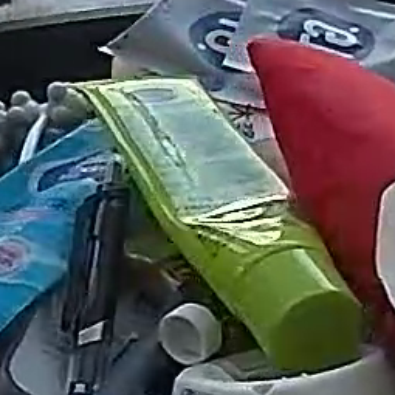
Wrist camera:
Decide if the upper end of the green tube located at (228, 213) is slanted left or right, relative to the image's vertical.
Left.
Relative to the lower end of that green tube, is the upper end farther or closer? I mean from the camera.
Farther.
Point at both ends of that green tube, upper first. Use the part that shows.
(114, 60) and (335, 371)
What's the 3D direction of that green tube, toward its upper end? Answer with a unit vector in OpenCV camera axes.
[-0.37, -0.55, 0.75]
